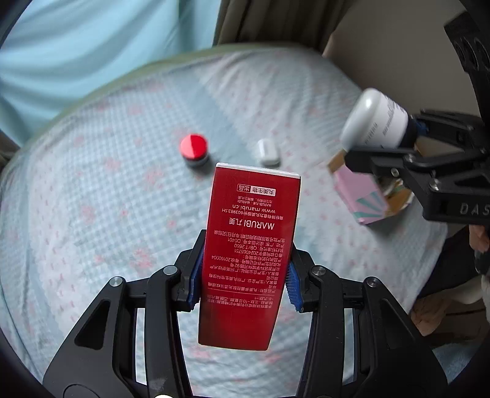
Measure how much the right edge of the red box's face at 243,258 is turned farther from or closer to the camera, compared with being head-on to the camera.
2° farther from the camera
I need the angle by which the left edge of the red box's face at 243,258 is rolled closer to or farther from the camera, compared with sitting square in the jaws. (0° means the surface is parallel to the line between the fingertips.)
2° closer to the camera
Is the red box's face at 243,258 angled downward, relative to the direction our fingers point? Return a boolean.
False
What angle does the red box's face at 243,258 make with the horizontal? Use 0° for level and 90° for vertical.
18°
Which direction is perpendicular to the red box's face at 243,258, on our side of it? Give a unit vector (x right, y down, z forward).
(0.04, -0.02, -1.00)
